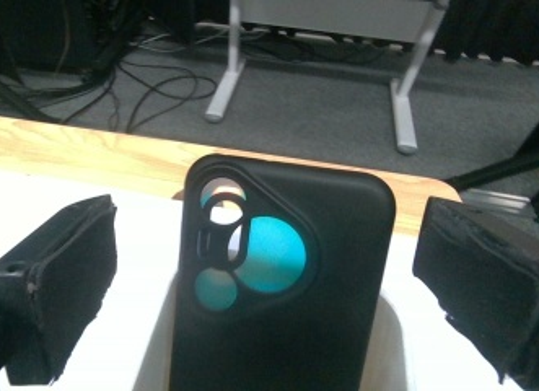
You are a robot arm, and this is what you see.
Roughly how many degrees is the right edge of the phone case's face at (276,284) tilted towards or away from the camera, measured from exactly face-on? towards by 3°
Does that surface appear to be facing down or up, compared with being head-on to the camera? down
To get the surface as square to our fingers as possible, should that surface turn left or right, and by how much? turn it right by 10°
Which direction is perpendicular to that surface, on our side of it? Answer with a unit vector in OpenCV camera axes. [-0.05, 0.15, -0.99]
